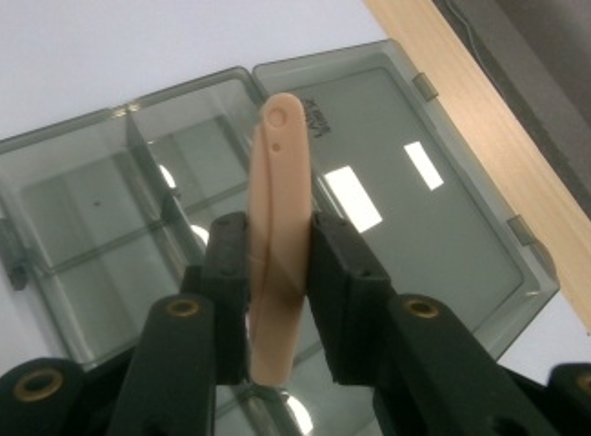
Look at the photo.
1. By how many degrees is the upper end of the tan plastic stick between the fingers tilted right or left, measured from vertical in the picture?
3 degrees right.
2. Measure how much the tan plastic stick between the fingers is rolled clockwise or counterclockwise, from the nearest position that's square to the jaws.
0 degrees.
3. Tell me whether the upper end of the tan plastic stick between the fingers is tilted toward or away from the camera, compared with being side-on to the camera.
Toward.
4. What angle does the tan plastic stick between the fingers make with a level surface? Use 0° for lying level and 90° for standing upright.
35 degrees.
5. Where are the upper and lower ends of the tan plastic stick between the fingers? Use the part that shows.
(285, 95) and (272, 385)
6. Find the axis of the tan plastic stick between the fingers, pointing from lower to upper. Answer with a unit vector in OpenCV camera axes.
(0.05, -0.95, -0.30)
